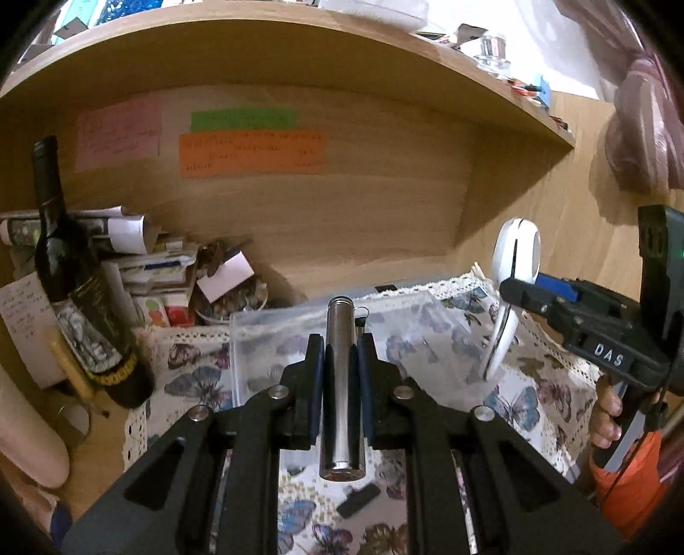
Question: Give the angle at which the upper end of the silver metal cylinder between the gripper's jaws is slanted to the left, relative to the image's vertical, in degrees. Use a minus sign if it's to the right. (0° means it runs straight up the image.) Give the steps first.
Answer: Ends: upper column 341, row 296; lower column 343, row 481
Result: 1

